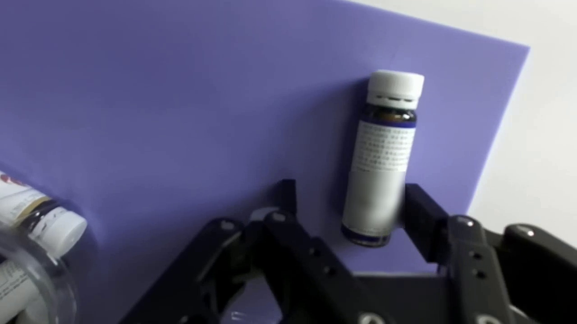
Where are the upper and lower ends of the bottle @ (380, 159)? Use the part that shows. (399, 71) and (361, 245)
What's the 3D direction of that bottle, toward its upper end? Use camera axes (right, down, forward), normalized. (0.14, -0.96, -0.25)
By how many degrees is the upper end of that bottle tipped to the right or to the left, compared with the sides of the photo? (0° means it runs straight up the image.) Right by 12°
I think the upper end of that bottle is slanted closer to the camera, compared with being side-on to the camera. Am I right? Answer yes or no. Yes
